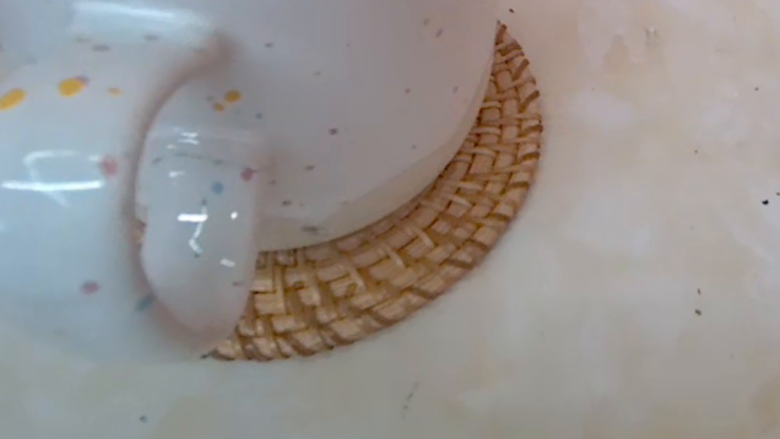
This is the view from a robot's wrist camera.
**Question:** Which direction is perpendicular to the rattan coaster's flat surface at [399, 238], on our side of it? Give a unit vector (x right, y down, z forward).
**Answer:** x=-0.07, y=-0.52, z=-0.85

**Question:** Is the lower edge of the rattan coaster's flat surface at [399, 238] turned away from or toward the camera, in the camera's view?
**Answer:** Toward

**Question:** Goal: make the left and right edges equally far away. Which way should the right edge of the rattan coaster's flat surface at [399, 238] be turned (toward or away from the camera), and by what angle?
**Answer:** Turn it 4 deg away from the camera

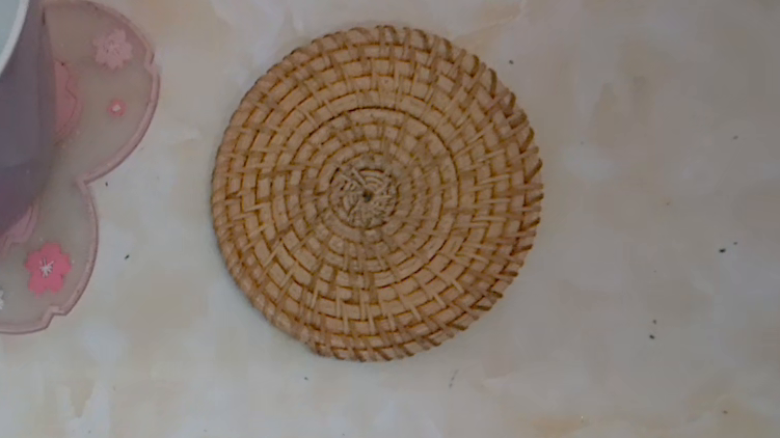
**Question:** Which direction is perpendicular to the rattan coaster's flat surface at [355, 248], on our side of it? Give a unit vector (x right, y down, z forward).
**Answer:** x=0.30, y=-0.32, z=-0.90

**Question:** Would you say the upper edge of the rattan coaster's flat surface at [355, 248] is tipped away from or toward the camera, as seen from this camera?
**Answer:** Away

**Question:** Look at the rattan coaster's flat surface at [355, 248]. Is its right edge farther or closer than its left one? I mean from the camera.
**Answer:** Farther

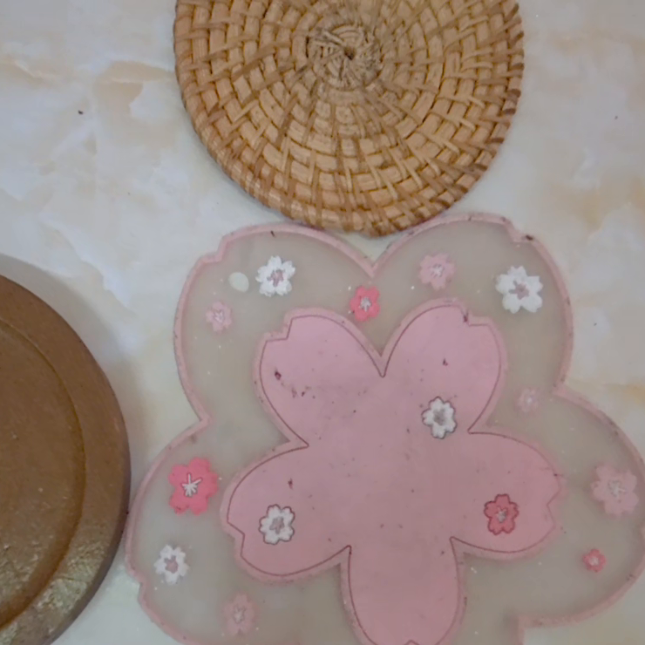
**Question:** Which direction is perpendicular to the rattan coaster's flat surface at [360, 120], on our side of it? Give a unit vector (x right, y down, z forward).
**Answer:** x=0.14, y=-0.34, z=-0.93

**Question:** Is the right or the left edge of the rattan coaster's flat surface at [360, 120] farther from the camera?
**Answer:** Right

